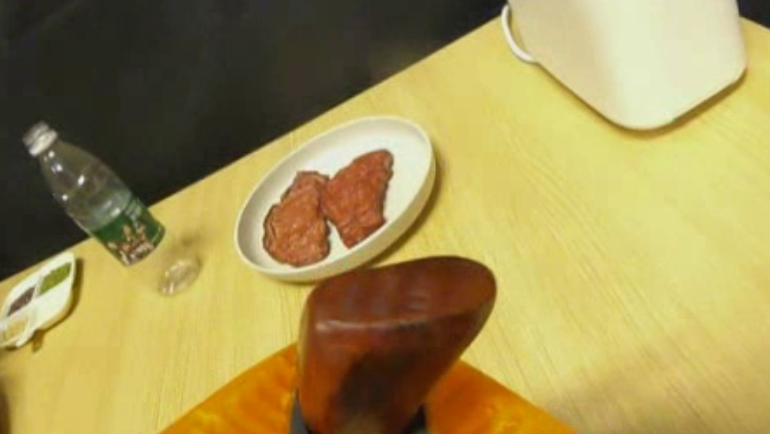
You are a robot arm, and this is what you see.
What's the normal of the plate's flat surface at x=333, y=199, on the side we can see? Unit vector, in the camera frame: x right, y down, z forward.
[-0.46, -0.62, -0.64]
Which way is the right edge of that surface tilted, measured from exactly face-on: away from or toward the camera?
Toward.
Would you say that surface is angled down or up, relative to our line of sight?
Up.
